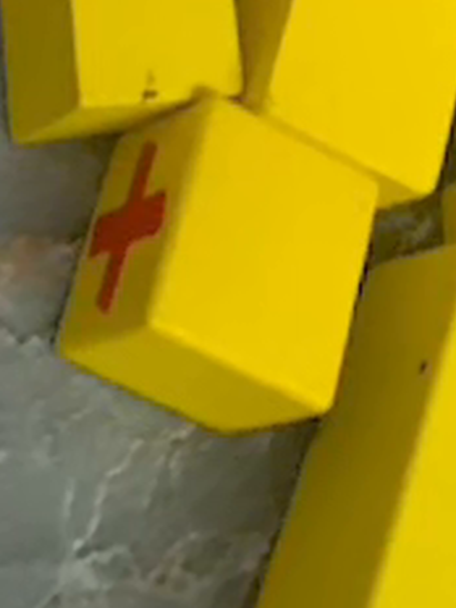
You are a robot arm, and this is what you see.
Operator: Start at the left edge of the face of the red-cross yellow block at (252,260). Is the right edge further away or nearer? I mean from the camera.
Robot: further away
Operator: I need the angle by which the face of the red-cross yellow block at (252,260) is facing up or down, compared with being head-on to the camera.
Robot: 6 deg up
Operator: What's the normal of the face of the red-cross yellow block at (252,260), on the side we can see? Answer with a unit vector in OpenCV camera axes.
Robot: x=0.47, y=-0.07, z=-0.88
